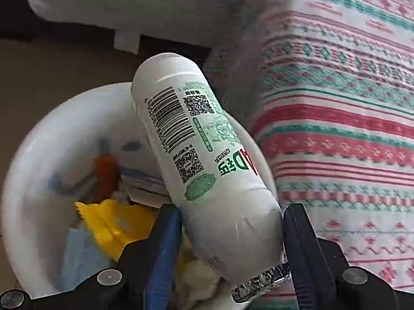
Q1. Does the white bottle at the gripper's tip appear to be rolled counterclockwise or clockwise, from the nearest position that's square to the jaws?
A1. counterclockwise

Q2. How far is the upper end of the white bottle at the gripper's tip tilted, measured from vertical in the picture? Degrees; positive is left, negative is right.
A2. 24

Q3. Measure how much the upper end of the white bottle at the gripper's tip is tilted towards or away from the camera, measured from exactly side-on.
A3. away by 14 deg

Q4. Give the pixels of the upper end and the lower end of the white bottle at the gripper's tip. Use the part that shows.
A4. <159, 54> and <257, 275>

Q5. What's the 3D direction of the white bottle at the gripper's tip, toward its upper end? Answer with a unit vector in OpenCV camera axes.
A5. [-0.39, -0.89, 0.24]

